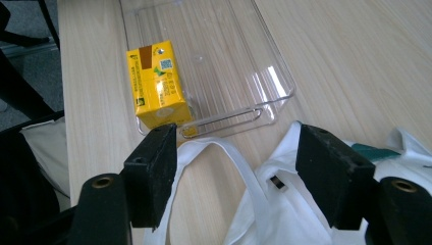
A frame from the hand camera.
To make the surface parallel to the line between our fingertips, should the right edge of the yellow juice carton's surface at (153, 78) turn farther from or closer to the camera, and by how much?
turn it 4° farther from the camera
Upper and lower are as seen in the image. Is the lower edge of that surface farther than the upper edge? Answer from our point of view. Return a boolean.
false
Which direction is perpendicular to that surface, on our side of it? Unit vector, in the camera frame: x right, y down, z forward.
x=-0.05, y=-0.35, z=-0.93
